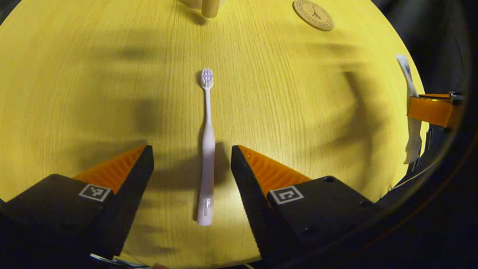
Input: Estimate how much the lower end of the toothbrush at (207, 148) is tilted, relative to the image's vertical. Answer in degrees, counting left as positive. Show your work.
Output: Ends: lower (205, 226); upper (207, 68)
Result: 1
